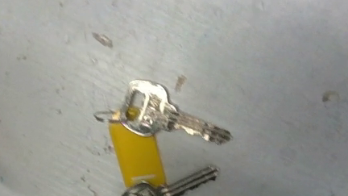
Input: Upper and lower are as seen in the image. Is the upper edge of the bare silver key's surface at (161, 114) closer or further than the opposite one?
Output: Closer.
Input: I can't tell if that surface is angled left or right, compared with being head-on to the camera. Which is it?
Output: Left.
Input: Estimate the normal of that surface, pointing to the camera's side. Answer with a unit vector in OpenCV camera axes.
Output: x=-0.20, y=0.13, z=-0.97
